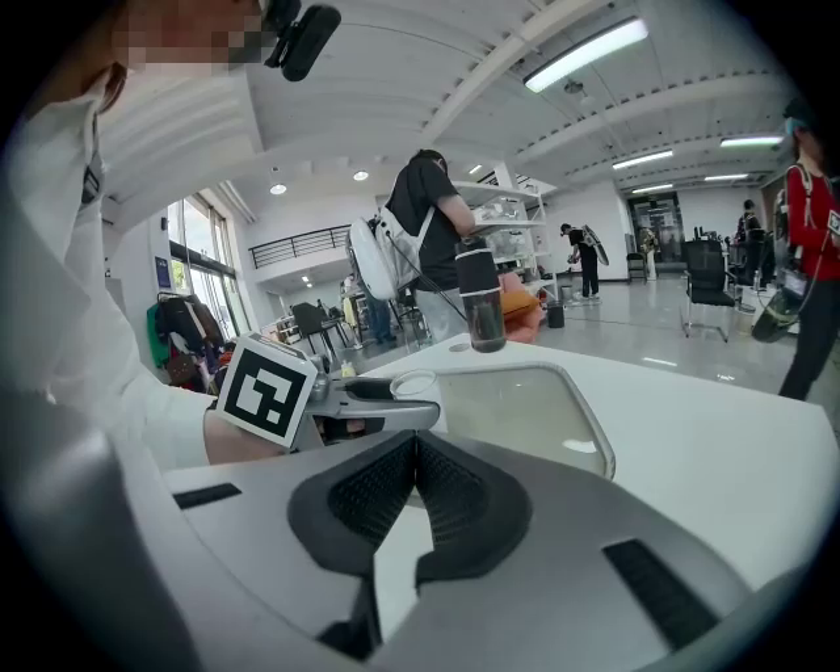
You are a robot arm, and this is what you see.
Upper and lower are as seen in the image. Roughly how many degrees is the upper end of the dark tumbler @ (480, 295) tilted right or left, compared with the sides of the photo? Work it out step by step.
Ends: upper (468, 237); lower (489, 352)
Result: 10 degrees left
